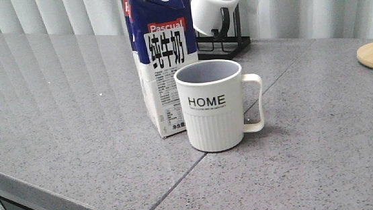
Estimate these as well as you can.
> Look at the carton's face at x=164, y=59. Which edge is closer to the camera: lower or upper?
the upper edge
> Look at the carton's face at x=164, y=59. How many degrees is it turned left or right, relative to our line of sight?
19° right
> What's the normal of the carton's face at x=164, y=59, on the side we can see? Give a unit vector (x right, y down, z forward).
(0.37, 0.35, -0.86)
